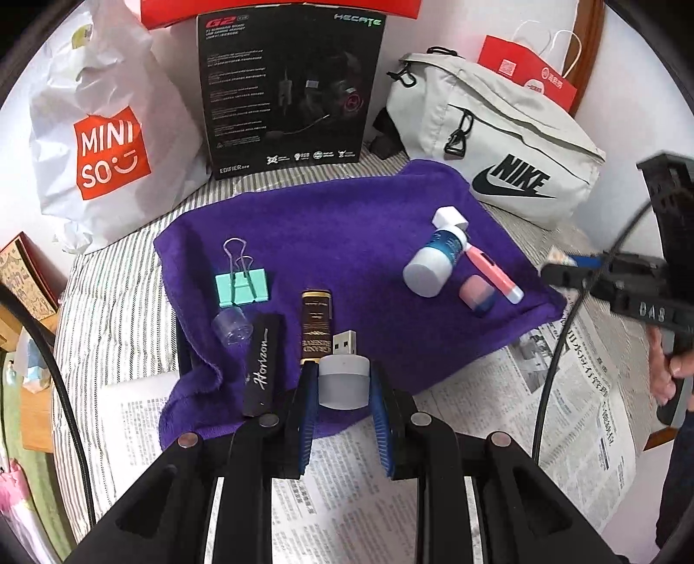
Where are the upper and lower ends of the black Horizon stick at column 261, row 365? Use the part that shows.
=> column 270, row 312 and column 254, row 417
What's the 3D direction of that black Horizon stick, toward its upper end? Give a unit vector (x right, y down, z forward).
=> (-0.02, -0.73, 0.68)
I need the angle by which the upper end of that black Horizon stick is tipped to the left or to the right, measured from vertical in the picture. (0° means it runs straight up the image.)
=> 9 deg right
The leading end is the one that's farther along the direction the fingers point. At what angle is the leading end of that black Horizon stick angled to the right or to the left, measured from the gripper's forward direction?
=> 0 deg
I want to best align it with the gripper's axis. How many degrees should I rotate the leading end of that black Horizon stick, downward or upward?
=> turn it 36 deg down
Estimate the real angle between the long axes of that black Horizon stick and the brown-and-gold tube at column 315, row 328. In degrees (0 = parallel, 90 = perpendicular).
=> 7 deg
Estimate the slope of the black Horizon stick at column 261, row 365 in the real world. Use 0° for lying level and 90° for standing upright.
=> 7 deg
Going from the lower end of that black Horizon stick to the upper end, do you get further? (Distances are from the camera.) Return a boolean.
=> true
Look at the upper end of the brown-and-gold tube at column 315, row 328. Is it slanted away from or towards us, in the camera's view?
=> away
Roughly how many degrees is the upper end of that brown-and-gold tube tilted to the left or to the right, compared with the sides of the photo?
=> 2 deg right
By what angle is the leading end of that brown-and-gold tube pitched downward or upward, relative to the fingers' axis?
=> 42 deg up
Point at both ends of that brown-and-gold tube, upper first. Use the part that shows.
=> column 317, row 290 and column 315, row 367
